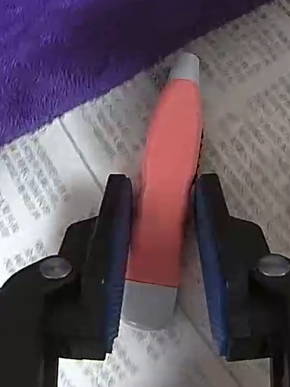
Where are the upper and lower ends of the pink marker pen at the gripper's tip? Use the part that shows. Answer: (186, 52) and (143, 329)
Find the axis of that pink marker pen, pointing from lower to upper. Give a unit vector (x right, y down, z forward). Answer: [0.17, -0.96, 0.23]
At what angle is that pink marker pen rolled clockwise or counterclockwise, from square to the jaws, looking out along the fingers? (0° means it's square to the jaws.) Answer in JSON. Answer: {"direction": "CW", "degrees": 12}
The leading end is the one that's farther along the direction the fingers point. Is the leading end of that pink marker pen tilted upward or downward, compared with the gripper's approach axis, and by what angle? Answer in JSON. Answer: {"direction": "up", "degrees": 46}
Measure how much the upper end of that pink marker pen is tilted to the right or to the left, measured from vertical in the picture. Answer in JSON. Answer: {"direction": "right", "degrees": 9}
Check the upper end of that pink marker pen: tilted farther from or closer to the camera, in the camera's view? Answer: Farther
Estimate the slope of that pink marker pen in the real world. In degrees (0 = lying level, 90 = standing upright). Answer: 2°
